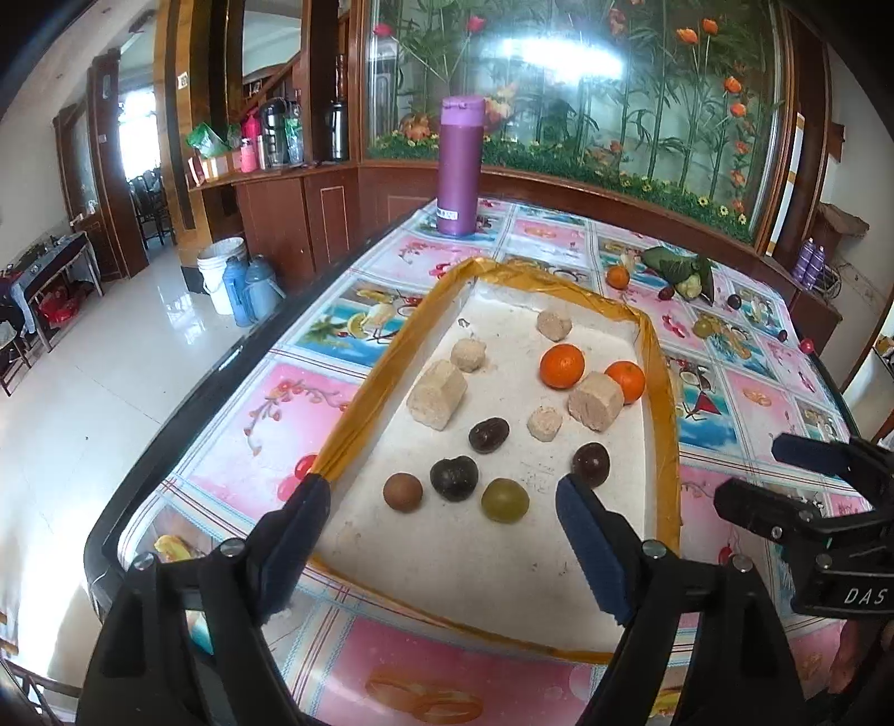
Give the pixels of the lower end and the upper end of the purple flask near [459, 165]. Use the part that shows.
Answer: [457, 237] and [462, 95]
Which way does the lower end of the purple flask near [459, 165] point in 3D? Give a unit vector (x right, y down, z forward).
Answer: (-0.02, 0.76, 0.65)
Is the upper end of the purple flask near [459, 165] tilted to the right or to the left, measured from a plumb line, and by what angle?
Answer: 2° left
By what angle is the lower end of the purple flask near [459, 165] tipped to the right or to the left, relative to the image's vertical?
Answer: 2° left
